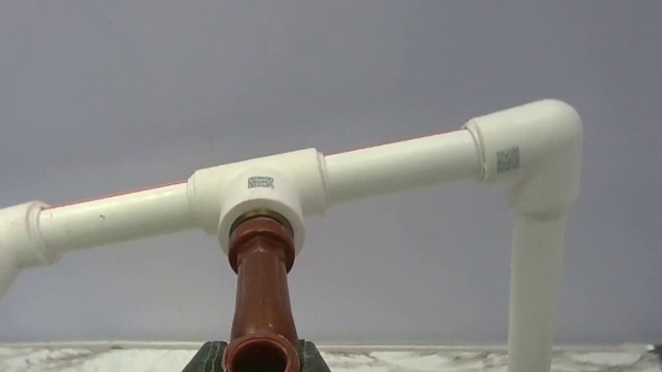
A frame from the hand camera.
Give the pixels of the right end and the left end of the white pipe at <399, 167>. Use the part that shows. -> <479, 149> and <326, 183>
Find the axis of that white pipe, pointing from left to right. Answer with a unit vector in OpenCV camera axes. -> [0.98, -0.20, 0.05]
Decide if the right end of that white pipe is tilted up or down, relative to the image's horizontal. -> Up
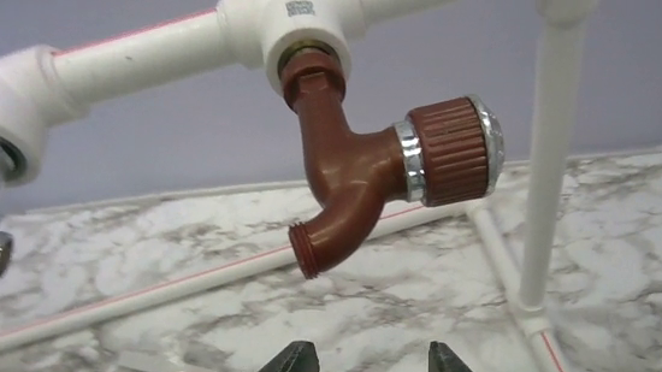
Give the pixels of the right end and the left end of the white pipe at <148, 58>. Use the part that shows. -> <227, 35> and <61, 83>
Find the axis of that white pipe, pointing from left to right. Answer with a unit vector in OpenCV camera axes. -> [0.95, -0.30, 0.01]
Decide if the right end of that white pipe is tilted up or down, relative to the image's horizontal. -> Up
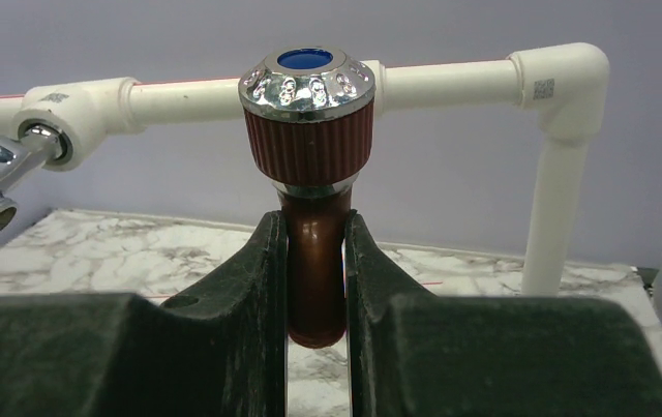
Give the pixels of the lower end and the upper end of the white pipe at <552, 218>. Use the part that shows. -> <537, 298> and <566, 140>
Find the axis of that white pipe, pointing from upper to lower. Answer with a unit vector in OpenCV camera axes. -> [0.11, 0.83, 0.55]
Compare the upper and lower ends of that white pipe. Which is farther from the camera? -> Lower
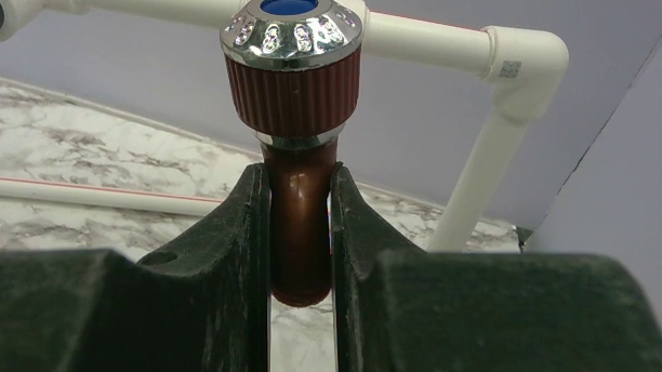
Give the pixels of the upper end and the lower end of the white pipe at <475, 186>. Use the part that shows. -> <510, 115> and <440, 256>
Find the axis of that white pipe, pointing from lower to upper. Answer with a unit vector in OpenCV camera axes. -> [0.16, -0.71, -0.68]
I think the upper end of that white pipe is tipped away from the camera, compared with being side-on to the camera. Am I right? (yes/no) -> No
